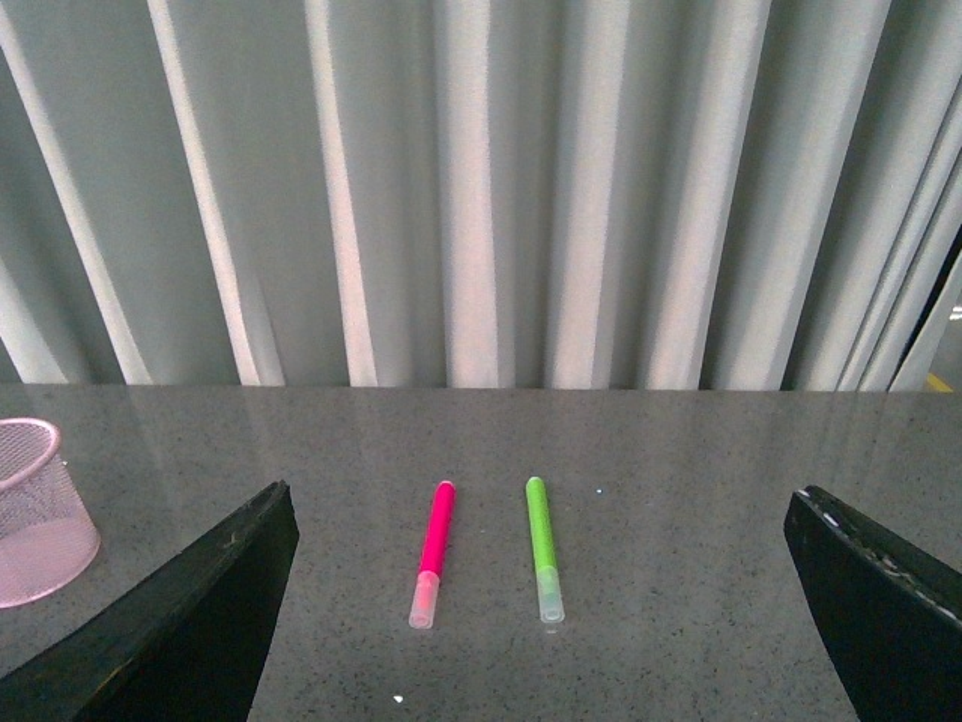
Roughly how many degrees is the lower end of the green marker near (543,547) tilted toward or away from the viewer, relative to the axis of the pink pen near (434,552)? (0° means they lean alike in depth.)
0°
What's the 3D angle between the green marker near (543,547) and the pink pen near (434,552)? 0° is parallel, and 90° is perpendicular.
5°
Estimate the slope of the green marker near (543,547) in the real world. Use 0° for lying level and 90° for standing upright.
2°
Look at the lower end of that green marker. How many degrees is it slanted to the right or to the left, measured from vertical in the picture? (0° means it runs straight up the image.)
To the right by 7°
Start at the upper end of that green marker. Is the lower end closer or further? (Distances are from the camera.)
Closer
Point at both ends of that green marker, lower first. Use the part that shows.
(552,622) and (534,477)
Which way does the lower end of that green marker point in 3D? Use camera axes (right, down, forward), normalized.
[0.00, 0.49, -0.87]
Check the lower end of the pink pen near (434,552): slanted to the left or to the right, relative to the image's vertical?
To the left
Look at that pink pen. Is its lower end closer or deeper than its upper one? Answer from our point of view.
Closer
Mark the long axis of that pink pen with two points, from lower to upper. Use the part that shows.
(419,628) and (447,480)
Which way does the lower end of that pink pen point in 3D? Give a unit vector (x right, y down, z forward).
[-0.08, 0.50, -0.87]
